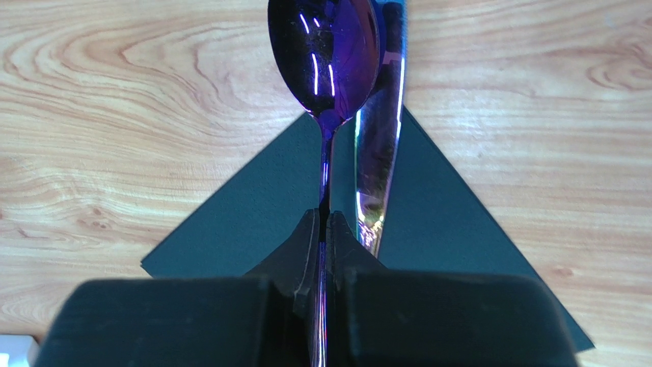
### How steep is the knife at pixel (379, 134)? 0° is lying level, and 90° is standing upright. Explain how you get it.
Ends: upper (399, 0); lower (362, 254)
Axis, lower to upper (right, down, forward): x=0.06, y=-0.88, z=-0.47
Up: x=-0.19, y=0.43, z=-0.88
Result: 1 degree.

